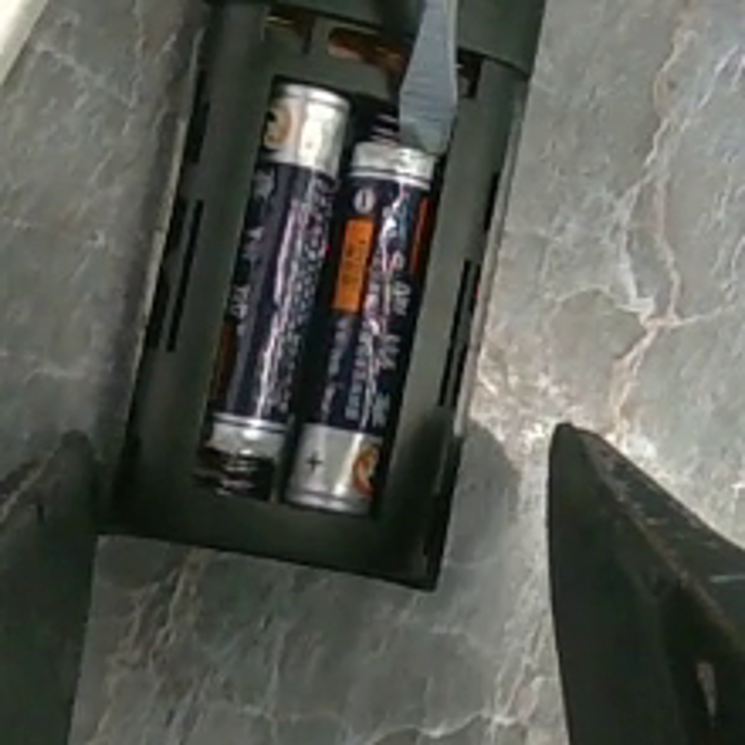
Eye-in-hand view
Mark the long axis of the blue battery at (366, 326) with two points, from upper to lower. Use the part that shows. (403, 140) and (329, 512)
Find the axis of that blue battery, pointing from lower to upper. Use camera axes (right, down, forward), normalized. (0.19, -0.98, 0.06)
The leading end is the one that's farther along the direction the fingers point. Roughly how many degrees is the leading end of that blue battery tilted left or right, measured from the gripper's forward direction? 14° right.
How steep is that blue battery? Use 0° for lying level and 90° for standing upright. 0°.
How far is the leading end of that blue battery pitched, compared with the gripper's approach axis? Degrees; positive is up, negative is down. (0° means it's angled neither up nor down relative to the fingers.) 34
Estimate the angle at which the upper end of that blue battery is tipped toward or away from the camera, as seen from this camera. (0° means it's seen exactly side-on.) 6° away.
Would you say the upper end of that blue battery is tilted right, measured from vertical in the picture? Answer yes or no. Yes.
